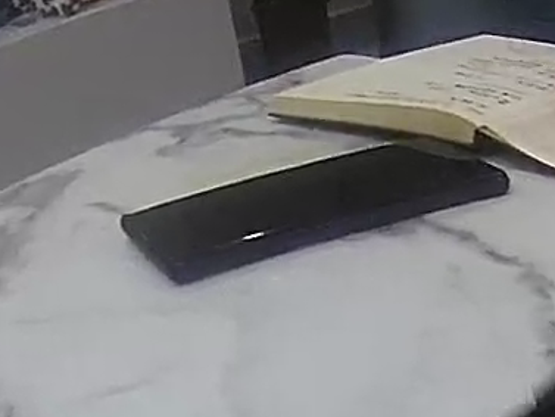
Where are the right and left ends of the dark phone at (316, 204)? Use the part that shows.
(503, 164) and (131, 256)
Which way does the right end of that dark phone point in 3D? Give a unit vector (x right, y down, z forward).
[0.92, -0.26, 0.29]
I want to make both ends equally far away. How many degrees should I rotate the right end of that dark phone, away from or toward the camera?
Turn it toward the camera by 19°
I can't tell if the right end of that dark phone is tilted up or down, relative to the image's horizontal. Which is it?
Up
